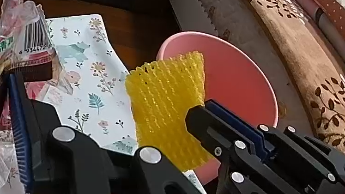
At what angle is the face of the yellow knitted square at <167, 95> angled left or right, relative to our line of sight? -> left by 3°
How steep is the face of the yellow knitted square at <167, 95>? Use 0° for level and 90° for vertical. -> 40°
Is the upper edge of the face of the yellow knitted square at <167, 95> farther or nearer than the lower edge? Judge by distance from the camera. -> farther
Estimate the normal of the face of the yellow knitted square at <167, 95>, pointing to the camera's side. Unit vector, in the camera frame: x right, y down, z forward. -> x=-0.03, y=-0.26, z=-0.96
